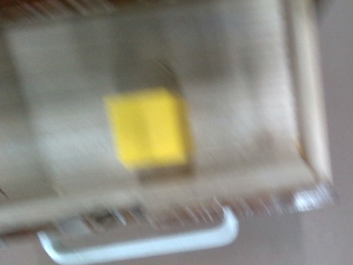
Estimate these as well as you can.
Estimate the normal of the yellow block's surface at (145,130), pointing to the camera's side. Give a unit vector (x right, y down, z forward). [-0.24, -0.01, -0.97]
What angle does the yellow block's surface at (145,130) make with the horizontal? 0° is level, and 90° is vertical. 1°
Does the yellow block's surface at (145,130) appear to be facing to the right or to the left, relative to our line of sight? to the left
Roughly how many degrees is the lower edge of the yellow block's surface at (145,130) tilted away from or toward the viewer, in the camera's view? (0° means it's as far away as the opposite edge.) toward the viewer by 1°
